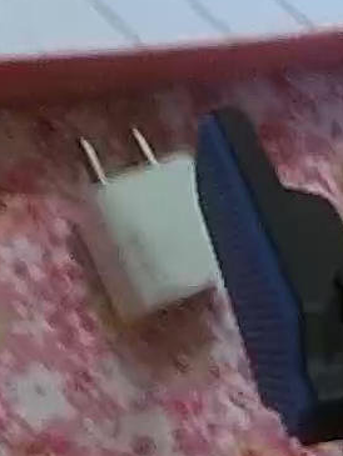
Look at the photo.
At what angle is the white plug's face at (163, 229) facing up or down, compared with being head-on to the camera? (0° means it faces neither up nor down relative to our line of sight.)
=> up by 12°
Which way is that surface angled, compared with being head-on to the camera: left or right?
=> right
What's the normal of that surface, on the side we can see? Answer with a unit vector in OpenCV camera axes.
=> x=0.30, y=-0.19, z=-0.93
